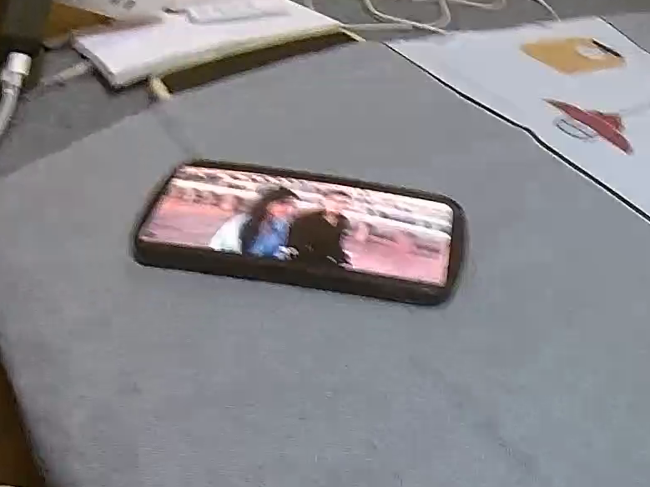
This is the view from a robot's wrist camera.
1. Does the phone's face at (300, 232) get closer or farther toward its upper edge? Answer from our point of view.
Farther.
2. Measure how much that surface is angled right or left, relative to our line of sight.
Right by 3 degrees.
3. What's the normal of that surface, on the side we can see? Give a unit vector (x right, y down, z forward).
x=0.06, y=-0.75, z=-0.66
